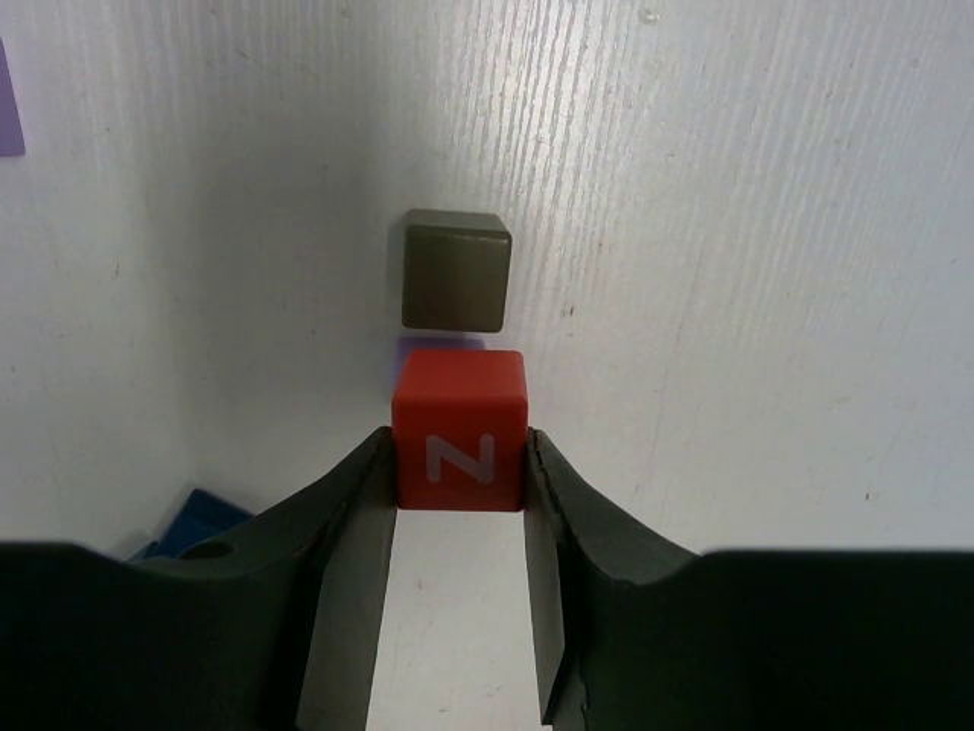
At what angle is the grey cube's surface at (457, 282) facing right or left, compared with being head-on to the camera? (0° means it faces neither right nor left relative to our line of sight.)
2 degrees right
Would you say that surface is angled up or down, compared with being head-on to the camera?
Down
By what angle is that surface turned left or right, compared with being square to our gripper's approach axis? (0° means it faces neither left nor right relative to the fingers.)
5 degrees right
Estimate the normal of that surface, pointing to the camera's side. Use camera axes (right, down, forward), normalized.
[0.08, 0.40, -0.91]
